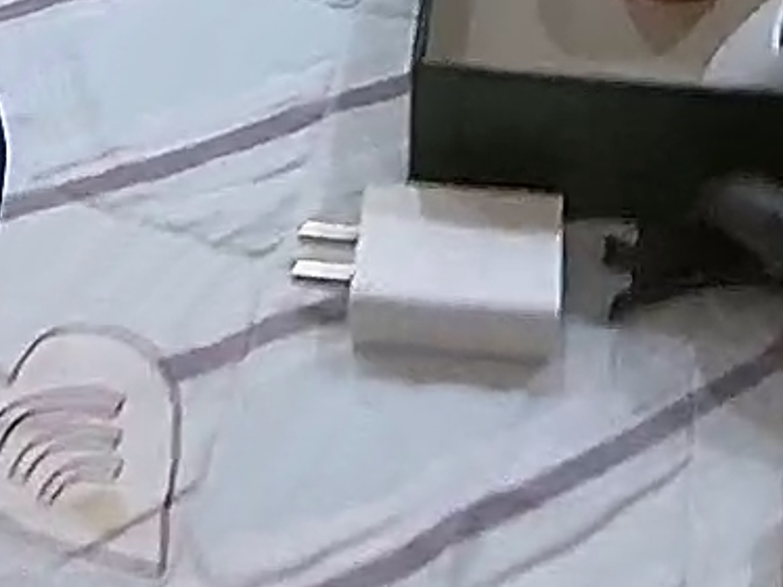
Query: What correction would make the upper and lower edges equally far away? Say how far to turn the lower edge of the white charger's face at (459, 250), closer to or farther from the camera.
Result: turn it 37° farther from the camera
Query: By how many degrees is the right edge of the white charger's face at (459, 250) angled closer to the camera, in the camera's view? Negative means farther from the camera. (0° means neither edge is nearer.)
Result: -4
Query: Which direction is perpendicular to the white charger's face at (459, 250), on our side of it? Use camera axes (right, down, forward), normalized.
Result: x=0.02, y=-0.57, z=-0.82
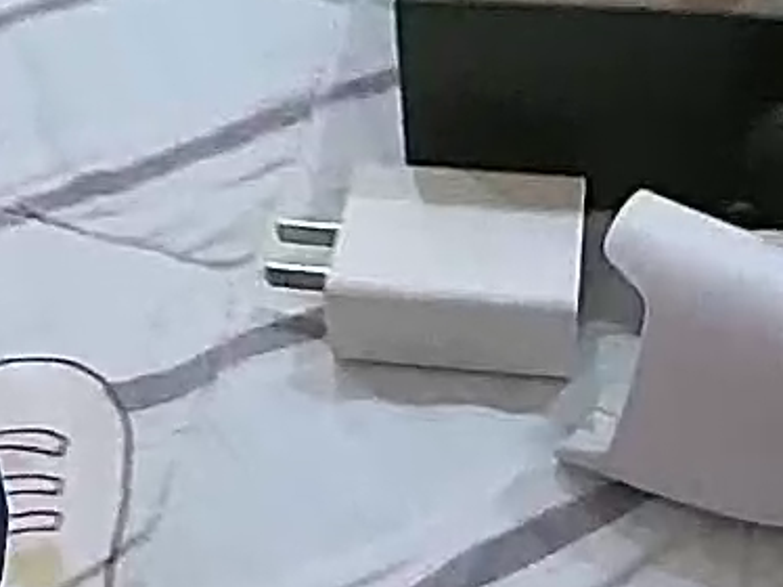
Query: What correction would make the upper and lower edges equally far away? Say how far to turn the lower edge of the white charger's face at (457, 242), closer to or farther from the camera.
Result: turn it 42° farther from the camera
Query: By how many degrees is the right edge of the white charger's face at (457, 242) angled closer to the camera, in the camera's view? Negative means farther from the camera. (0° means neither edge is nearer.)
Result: 1
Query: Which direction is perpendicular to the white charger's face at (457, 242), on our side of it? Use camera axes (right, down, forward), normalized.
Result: x=-0.06, y=-0.64, z=-0.76
